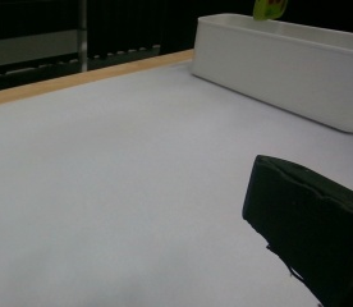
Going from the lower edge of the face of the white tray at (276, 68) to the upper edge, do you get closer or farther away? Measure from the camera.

closer

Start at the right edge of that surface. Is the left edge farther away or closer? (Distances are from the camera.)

farther away

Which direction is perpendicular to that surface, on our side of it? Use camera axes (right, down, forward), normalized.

[-0.66, 0.35, -0.66]

